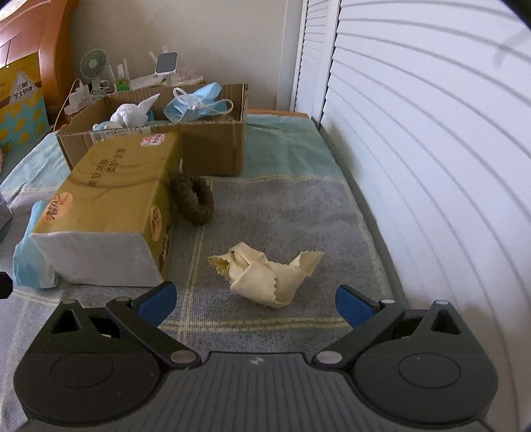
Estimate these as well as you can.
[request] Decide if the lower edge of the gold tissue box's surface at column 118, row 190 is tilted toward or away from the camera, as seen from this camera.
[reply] Toward
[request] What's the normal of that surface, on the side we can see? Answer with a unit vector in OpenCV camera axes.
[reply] x=0.10, y=-0.71, z=-0.70
